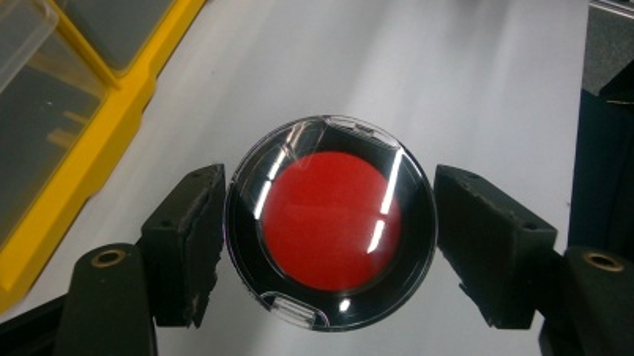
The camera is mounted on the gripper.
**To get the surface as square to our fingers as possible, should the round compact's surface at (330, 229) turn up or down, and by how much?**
turn it down by 31 degrees

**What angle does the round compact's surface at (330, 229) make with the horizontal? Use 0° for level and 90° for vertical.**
5 degrees

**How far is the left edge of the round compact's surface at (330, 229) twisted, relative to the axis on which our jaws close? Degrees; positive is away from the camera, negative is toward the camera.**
0

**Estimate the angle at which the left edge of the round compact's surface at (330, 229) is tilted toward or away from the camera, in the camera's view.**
toward by 5 degrees

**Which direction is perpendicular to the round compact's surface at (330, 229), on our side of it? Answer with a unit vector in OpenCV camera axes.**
x=0.05, y=-0.21, z=-0.98

